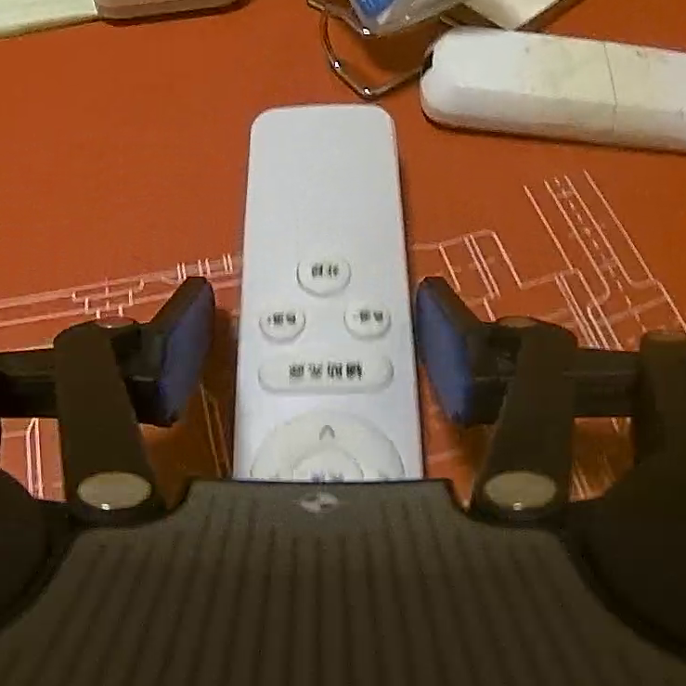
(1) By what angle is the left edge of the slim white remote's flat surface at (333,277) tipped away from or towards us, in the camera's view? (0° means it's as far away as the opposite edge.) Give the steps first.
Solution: Normal (right, down, forward): (-0.01, -0.44, -0.90)
Result: Away by 1°.
